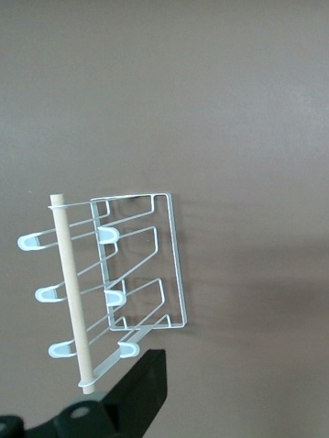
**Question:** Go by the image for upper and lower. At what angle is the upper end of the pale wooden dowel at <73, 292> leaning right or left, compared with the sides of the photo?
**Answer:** 10 deg left

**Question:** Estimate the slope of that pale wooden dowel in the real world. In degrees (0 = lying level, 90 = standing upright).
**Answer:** 1 deg

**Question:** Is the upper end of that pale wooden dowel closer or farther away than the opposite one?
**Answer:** closer

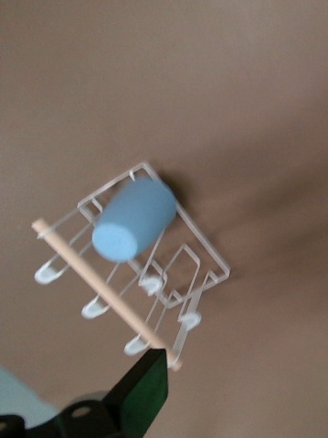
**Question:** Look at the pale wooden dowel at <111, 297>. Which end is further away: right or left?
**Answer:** the right end

